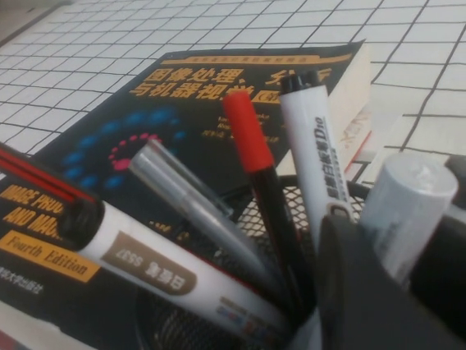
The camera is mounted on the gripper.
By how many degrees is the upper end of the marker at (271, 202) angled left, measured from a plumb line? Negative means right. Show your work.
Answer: Ends: upper (234, 92); lower (310, 320)
Axis, lower to upper (right, down, forward): [-0.31, -0.91, -0.28]
Up: [-0.24, -0.77, -0.59]
Result: 3
